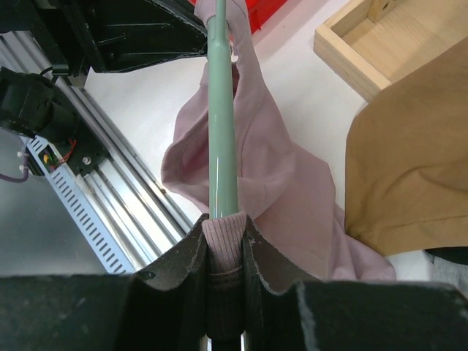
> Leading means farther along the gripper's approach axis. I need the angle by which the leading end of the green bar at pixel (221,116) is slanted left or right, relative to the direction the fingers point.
left by 3 degrees
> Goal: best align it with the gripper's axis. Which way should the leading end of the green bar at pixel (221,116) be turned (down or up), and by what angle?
turn it down by 18 degrees
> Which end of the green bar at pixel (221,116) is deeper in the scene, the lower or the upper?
upper
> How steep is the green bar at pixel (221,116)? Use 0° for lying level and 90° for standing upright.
9 degrees
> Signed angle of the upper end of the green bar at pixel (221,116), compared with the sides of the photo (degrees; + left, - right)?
2
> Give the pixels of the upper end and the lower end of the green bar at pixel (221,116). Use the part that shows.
(217,0) and (224,217)
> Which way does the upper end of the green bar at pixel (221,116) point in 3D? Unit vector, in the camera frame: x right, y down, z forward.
[-0.04, -0.92, 0.38]
